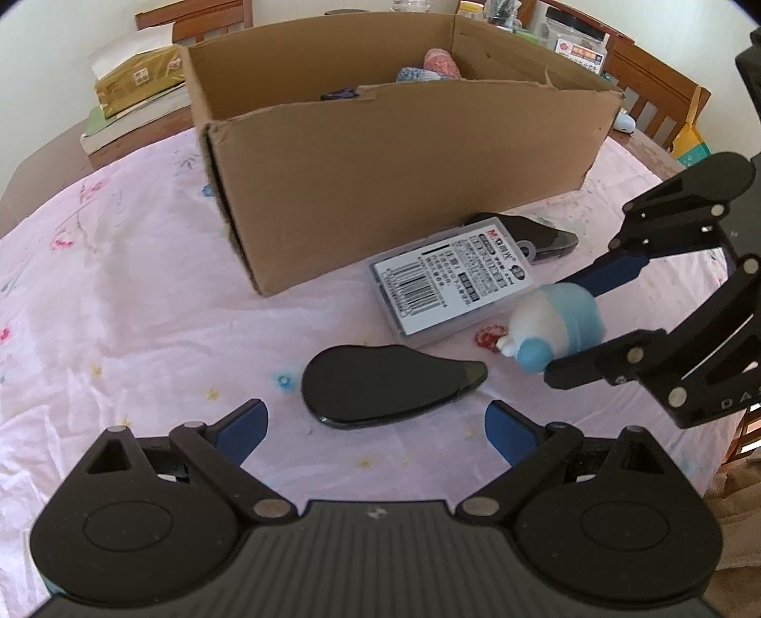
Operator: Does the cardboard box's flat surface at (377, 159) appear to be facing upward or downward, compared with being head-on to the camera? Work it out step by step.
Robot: Normal (right, down, forward): [0.46, 0.77, -0.44]
Result: Downward
